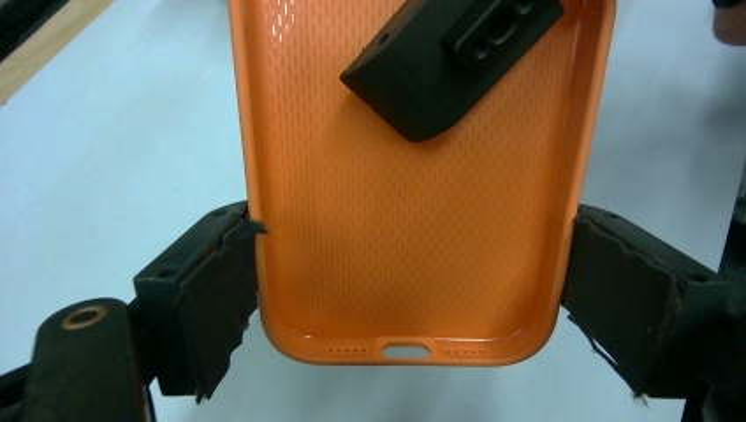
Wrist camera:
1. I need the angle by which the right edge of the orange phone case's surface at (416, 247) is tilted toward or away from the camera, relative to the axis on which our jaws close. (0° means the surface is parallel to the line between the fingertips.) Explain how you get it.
Normal (right, down, forward): x=-0.01, y=0.07, z=-1.00
Line between the fingertips: x=1.00, y=0.00, z=0.00
Result: 1 degree toward
